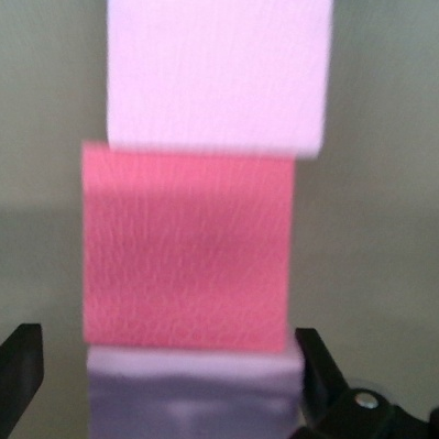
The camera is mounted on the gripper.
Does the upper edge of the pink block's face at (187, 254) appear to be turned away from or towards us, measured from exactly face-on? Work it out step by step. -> Normal (right, down, forward): x=0.03, y=0.23, z=-0.97
Result: Towards.
